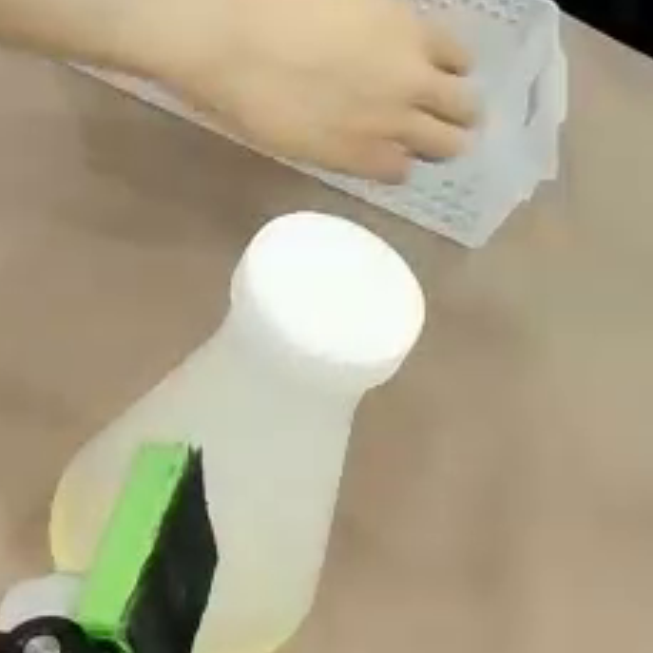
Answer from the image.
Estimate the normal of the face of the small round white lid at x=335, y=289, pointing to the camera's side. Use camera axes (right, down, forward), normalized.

x=0.38, y=-0.60, z=-0.70

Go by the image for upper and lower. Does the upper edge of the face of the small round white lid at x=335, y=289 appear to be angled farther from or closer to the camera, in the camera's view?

farther from the camera

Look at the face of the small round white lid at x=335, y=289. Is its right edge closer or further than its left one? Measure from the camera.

further

